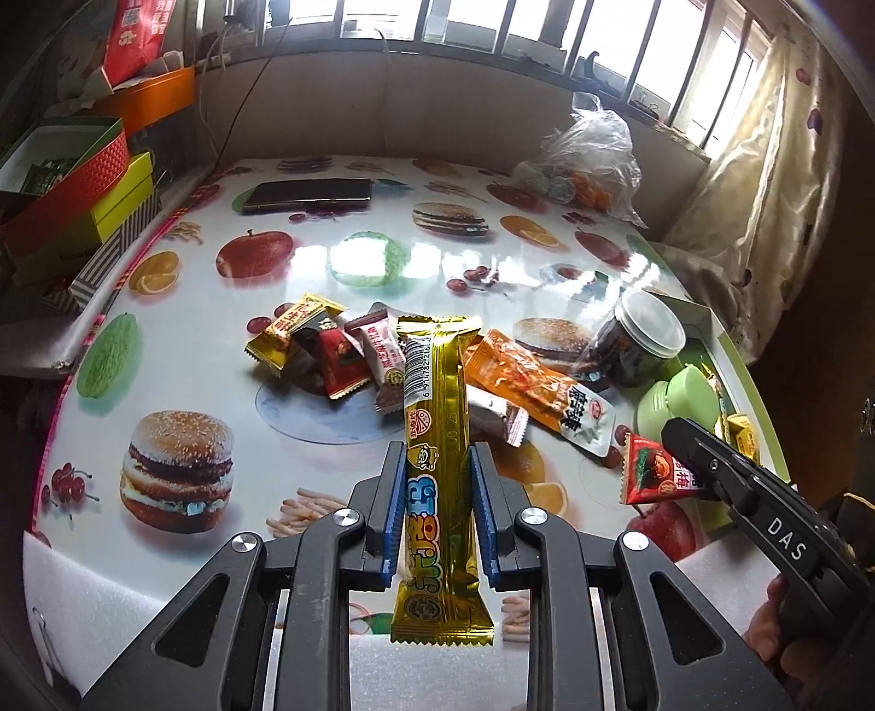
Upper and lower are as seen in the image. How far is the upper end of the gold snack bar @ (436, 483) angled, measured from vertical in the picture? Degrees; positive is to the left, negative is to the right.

1

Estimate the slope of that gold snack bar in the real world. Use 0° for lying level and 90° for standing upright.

12°

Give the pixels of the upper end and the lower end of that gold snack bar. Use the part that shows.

(433, 316) and (440, 648)

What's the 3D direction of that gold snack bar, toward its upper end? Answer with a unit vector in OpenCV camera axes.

(-0.02, -0.90, 0.43)

